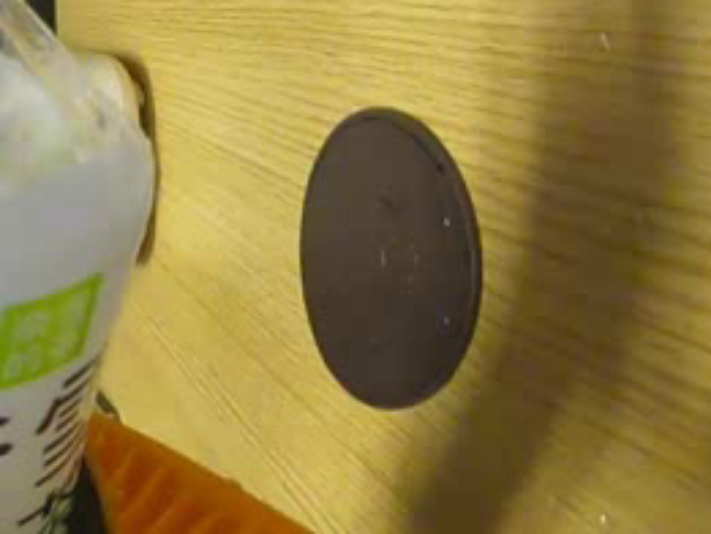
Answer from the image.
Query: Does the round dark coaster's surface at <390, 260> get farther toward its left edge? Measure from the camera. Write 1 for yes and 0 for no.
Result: 1
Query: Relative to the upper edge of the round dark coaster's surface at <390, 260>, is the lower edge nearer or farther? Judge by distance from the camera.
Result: farther
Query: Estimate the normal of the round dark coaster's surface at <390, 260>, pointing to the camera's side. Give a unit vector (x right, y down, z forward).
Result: [-0.82, 0.18, -0.54]
